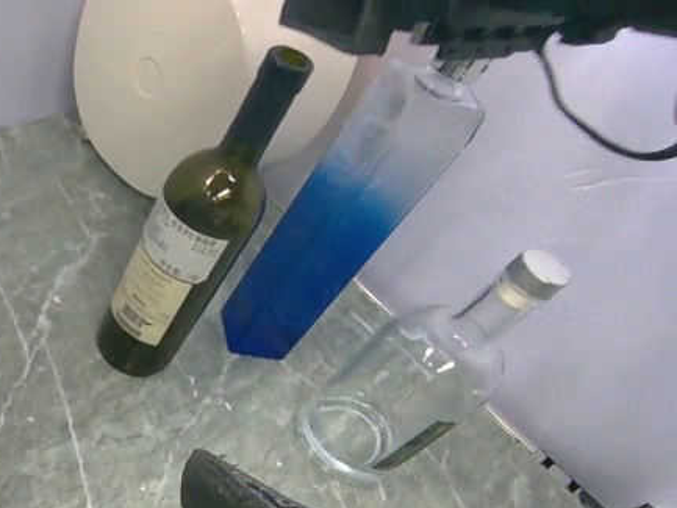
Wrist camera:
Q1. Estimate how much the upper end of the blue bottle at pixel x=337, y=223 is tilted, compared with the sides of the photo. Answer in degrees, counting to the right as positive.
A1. 37

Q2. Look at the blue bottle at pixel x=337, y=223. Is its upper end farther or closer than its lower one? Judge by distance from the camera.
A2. Closer

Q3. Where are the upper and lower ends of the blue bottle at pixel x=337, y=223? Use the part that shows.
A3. x=458, y=63 and x=236, y=355

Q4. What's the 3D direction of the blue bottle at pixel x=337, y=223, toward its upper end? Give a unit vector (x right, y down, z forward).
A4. (0.49, -0.68, -0.54)

